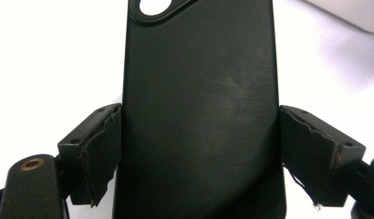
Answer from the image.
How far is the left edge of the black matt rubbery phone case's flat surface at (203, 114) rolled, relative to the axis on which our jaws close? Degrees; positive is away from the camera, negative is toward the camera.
1
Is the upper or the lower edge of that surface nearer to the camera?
lower
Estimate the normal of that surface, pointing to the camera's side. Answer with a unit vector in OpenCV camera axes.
(0.01, -0.17, -0.99)
